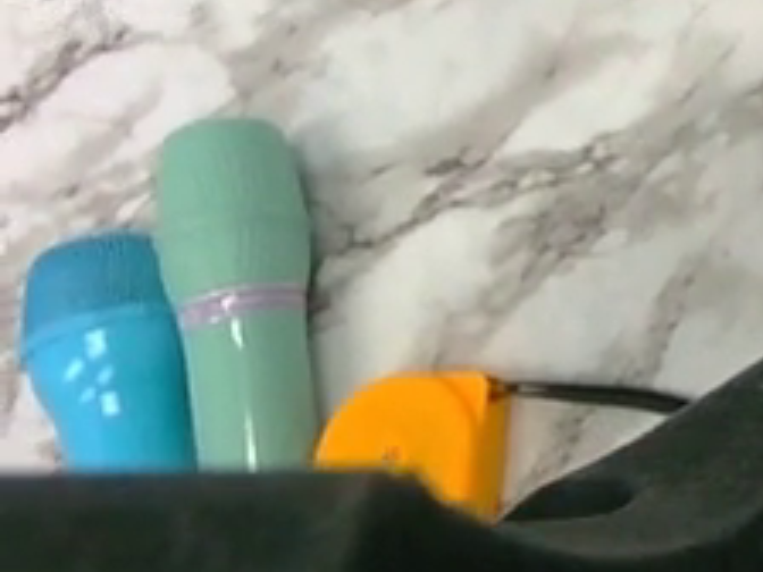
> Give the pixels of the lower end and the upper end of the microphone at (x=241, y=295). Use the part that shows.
(x=265, y=473) and (x=217, y=119)
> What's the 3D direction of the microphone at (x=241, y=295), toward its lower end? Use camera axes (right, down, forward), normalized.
[0.17, 0.96, -0.21]
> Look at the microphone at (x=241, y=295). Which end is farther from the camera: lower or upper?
The upper end
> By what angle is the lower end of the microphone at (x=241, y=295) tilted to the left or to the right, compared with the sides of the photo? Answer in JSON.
{"direction": "right", "degrees": 8}
